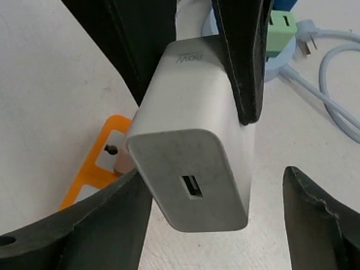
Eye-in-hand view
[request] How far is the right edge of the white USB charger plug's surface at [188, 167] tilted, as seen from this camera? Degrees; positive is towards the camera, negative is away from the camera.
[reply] 6
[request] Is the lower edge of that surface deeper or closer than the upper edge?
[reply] deeper
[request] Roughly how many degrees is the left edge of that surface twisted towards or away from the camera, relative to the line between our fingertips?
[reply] towards by 1°
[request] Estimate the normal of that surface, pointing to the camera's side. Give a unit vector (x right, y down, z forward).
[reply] (-0.09, 0.69, -0.72)
